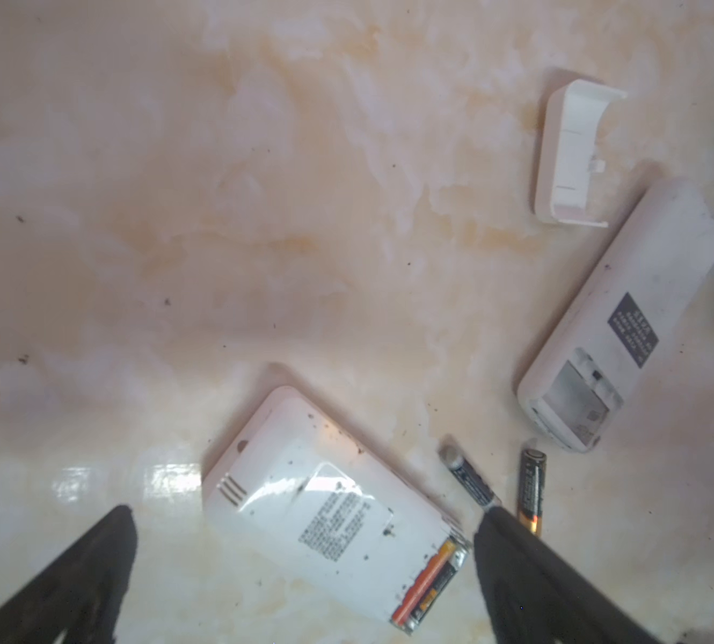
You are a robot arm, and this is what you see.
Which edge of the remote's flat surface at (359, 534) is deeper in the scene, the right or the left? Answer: The right edge
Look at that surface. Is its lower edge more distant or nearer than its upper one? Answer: More distant
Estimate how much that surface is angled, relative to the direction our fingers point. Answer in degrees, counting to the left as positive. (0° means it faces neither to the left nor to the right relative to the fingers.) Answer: -13
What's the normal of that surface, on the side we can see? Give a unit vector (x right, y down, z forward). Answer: x=0.37, y=0.14, z=-0.92
